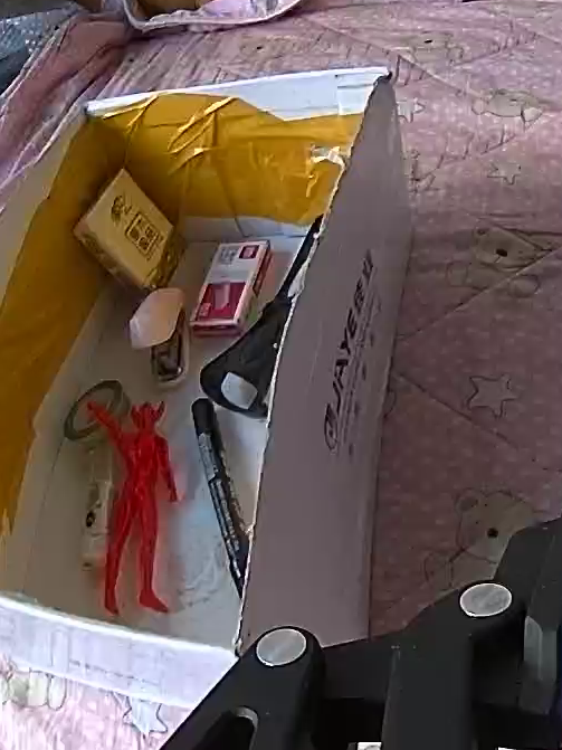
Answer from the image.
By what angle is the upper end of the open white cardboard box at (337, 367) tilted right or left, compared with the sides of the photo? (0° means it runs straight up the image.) 10° right.
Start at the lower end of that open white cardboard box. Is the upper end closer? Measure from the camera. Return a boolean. False
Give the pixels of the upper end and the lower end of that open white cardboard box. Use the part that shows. (406, 83) and (310, 656)
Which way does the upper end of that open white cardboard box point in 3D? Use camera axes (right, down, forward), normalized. x=0.20, y=-0.84, z=0.50
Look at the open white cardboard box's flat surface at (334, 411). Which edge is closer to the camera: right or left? Left.
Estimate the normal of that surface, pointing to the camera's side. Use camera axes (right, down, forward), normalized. x=0.92, y=-0.01, z=-0.40
